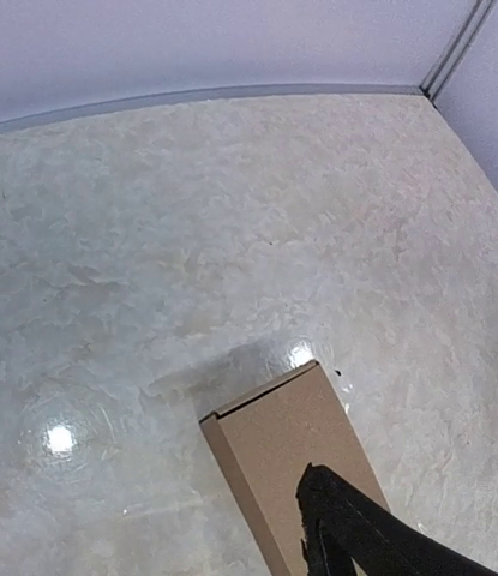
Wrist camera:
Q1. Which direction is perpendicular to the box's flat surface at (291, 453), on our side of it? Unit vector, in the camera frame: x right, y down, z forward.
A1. (0.30, -0.41, -0.86)

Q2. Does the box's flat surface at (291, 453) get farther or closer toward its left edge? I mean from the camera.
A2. Closer.

